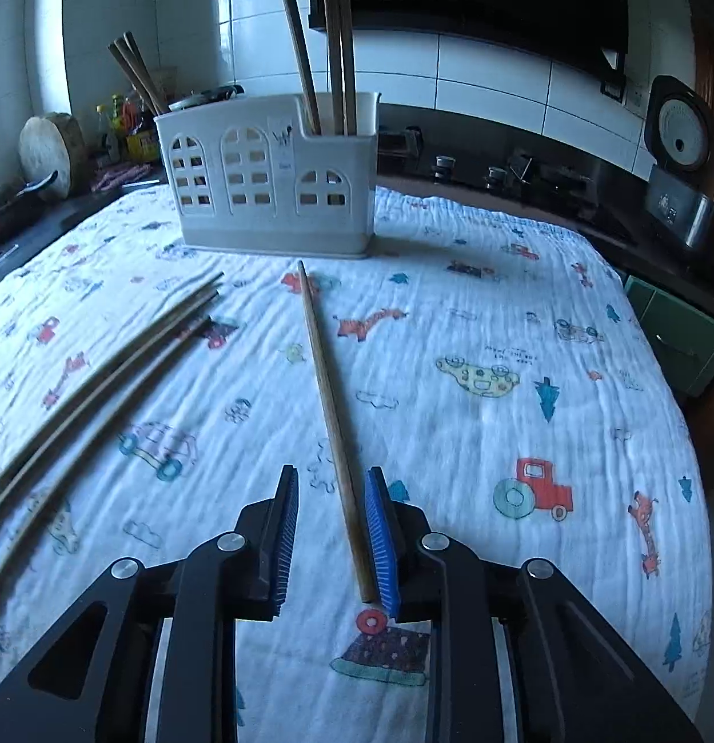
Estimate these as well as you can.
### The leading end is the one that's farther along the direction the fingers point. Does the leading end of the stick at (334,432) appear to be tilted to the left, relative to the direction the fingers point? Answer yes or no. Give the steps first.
Ends: upper (299,261); lower (369,602)
Axis, lower to upper (right, down, forward): (-0.21, -0.73, 0.65)
Fingers: (-0.08, -0.21, 0.97)
Result: yes

